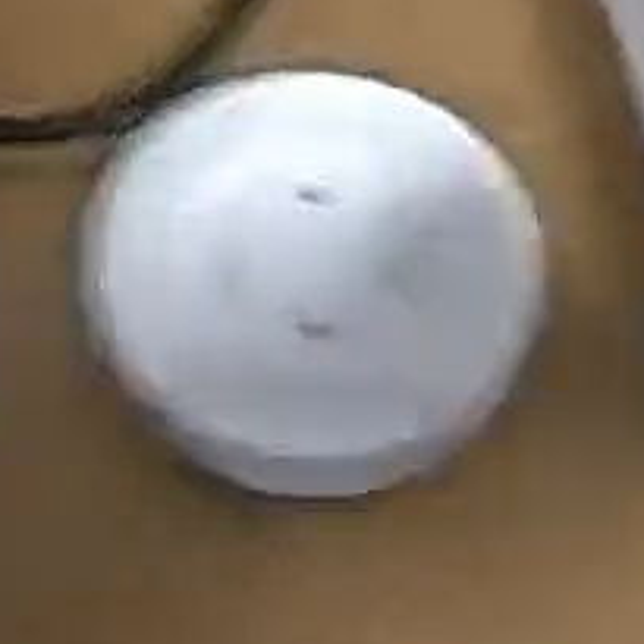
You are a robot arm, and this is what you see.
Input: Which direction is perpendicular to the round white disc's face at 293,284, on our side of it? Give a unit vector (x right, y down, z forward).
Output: [0.04, -0.42, -0.91]
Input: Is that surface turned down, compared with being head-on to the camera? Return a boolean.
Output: False
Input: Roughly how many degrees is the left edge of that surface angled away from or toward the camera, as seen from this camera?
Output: 2° toward the camera
